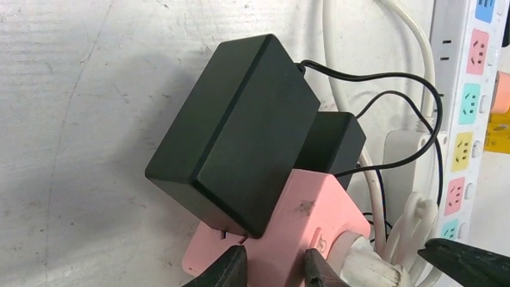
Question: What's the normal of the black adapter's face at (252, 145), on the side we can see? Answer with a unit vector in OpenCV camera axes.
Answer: (0.69, 0.00, -0.72)

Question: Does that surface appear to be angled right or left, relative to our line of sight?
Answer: Right

